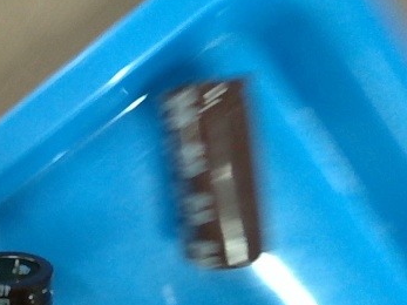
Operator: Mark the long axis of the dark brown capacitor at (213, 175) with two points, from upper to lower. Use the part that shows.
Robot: (201, 83) and (225, 267)
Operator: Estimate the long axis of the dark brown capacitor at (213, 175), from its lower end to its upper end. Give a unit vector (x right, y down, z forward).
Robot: [-0.14, -0.98, -0.14]
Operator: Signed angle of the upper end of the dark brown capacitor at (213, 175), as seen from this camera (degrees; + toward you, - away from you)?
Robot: 11
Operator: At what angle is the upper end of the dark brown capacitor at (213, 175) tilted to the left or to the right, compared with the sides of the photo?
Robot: 7 degrees left
